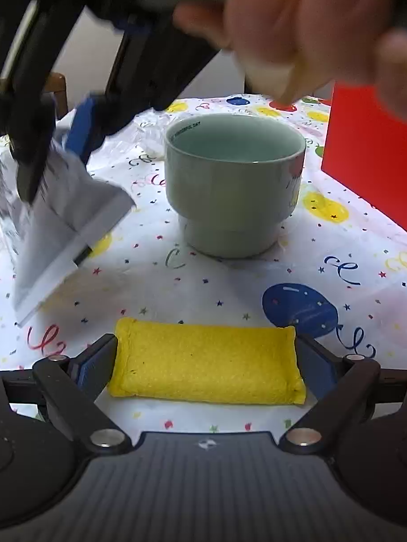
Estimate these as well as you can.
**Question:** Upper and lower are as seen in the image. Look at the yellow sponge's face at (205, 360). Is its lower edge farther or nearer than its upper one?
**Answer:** Nearer

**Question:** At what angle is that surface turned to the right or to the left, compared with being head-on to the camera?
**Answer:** 2 degrees to the left

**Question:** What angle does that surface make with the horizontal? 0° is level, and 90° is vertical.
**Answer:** 10 degrees

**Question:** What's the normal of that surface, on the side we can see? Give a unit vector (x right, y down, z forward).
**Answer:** [-0.04, -0.60, -0.80]

